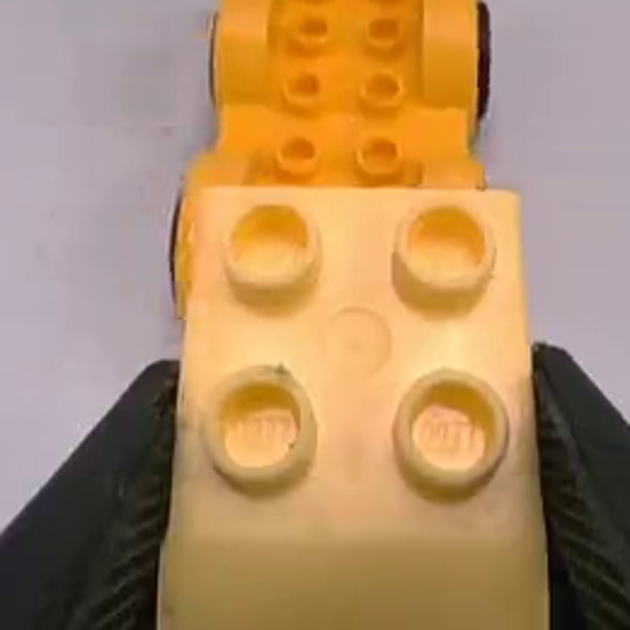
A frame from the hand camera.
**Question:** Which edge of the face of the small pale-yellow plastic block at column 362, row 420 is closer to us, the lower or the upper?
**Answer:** The lower edge

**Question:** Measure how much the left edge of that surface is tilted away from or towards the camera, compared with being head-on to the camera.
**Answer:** 0 degrees

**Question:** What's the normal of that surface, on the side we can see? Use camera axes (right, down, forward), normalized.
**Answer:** (-0.04, -0.26, -0.97)

